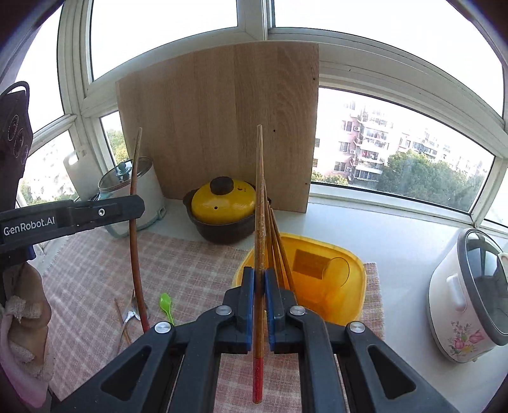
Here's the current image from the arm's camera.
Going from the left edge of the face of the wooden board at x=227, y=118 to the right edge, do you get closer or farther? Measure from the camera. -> closer
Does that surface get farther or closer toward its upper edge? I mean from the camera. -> closer
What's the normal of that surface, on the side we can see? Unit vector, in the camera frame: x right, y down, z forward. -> (-0.23, 0.55, -0.80)
